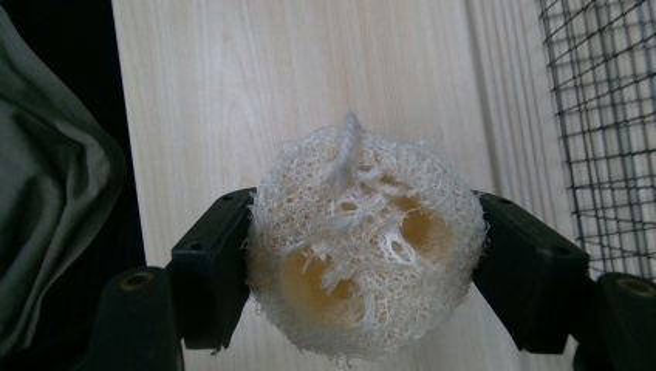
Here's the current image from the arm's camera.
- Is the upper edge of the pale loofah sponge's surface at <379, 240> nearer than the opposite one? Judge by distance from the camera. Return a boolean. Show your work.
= Normal (right, down, forward): x=0.04, y=0.07, z=-1.00
Result: true
